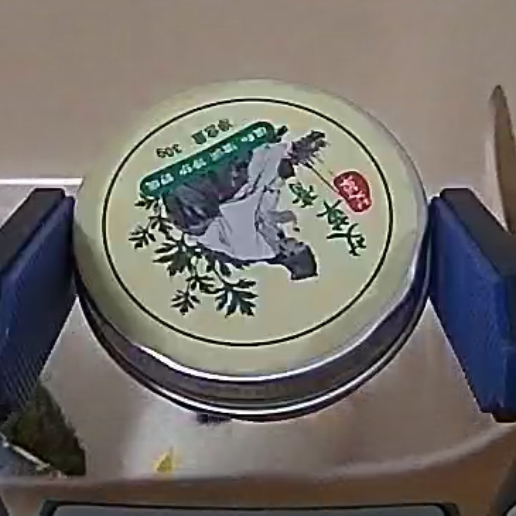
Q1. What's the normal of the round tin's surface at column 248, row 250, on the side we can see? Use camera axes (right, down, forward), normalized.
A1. x=-0.01, y=-0.39, z=-0.92

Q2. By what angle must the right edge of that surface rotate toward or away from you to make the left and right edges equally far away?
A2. Turn it away from me by 1°

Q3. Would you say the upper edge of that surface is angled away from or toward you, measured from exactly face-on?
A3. Away

